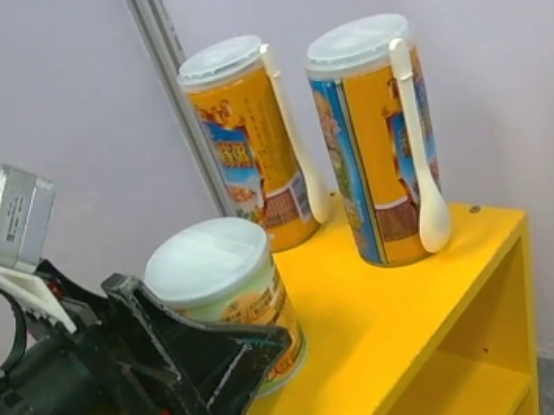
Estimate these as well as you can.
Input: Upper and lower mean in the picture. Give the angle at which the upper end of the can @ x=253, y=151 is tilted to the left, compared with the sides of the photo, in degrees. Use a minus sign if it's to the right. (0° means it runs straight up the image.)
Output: 21
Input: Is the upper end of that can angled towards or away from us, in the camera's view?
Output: towards
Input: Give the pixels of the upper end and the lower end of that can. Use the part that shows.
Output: x=212, y=45 and x=290, y=247
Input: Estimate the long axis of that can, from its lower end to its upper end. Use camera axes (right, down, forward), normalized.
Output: (-0.33, -0.84, -0.44)
